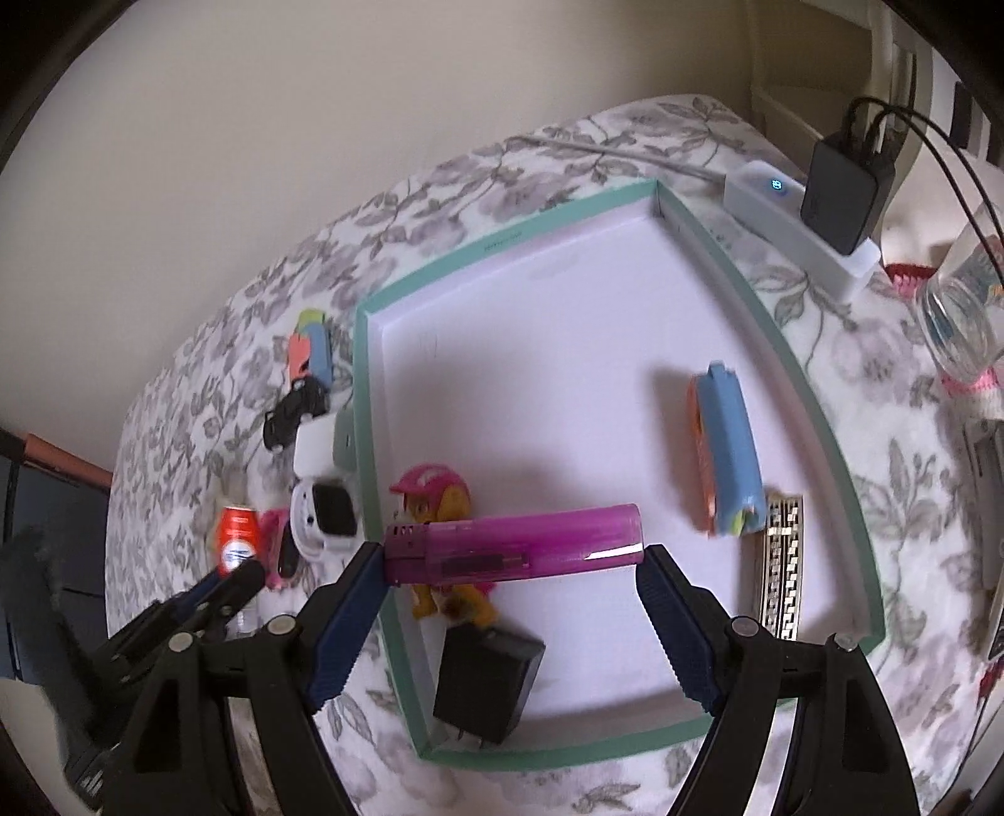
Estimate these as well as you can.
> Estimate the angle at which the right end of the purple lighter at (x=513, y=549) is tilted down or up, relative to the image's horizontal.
5° up
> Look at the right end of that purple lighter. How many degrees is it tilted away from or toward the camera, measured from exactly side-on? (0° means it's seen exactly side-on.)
2° toward
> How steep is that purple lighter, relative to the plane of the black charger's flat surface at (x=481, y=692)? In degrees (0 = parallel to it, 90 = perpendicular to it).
20°
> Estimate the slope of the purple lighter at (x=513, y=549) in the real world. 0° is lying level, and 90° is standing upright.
17°
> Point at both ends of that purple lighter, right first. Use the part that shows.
(x=643, y=535) and (x=383, y=556)
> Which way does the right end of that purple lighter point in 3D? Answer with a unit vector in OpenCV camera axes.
(1.00, -0.09, -0.03)
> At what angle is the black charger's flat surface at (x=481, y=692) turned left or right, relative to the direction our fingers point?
26° left
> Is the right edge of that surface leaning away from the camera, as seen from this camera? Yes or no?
no
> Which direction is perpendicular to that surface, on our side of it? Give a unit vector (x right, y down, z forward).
(-0.40, -0.32, -0.86)
